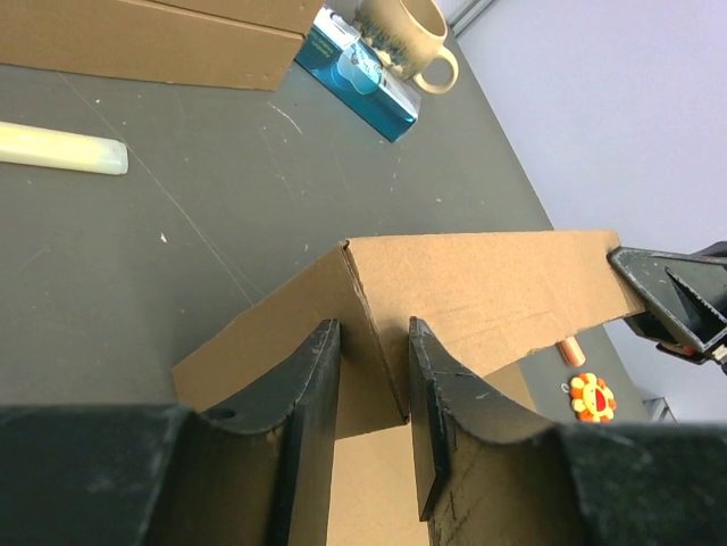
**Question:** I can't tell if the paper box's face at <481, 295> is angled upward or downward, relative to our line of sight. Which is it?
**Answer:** upward

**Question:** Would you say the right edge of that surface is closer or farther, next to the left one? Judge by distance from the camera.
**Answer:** farther

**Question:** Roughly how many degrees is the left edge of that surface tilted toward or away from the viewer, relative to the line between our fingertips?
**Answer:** toward the viewer by 39 deg

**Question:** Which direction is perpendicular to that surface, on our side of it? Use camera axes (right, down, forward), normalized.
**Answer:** x=0.61, y=-0.36, z=-0.70

